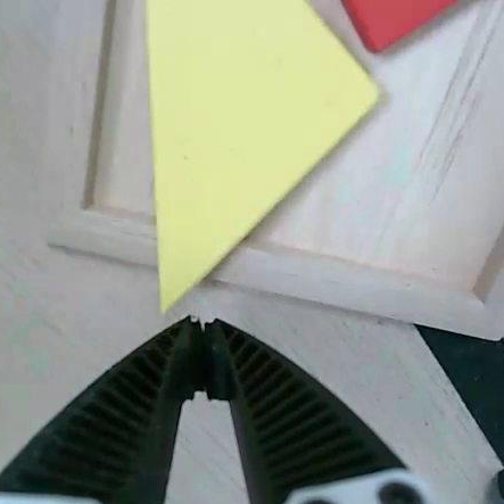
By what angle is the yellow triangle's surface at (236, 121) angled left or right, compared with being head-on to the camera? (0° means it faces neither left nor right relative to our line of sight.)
left by 1 degree
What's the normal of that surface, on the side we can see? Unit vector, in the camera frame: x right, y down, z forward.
(0.00, 0.34, -0.94)
